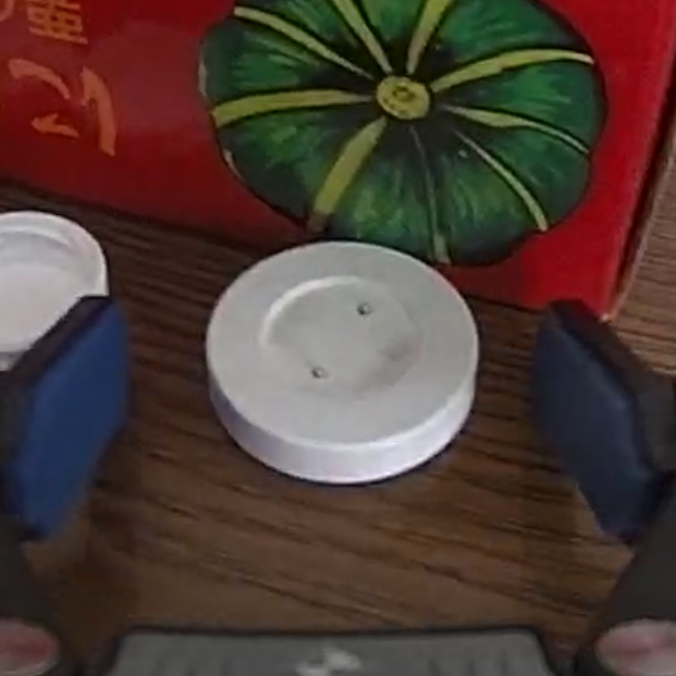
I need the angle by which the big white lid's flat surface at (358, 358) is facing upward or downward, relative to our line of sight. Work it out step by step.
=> Normal (right, down, forward): [-0.01, -0.60, -0.80]
Result: 36 degrees up.
